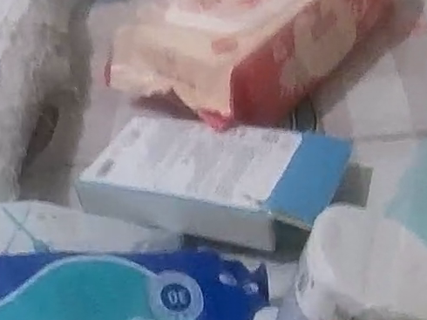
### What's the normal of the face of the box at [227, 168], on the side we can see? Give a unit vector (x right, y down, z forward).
[-0.20, -0.82, -0.54]

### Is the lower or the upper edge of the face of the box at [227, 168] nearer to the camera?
lower

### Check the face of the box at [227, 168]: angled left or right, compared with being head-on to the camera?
left

